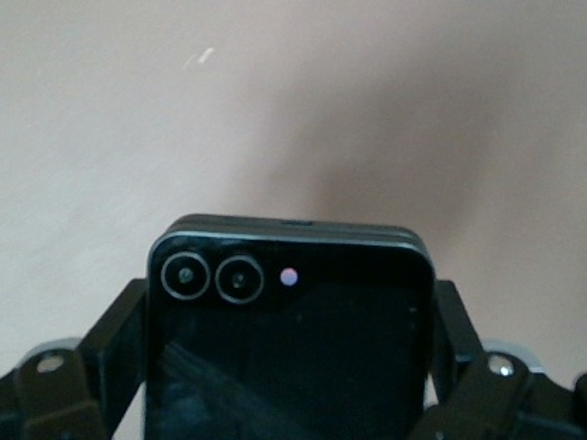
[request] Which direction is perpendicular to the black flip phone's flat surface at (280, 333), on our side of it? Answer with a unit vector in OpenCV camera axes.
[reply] (-0.06, 0.23, -0.97)
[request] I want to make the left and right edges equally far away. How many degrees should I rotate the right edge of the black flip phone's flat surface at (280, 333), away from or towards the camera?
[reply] turn it away from the camera by 5°
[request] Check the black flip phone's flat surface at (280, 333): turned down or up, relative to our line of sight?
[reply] down
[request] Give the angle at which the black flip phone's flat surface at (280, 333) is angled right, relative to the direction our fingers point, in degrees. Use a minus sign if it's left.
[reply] 0
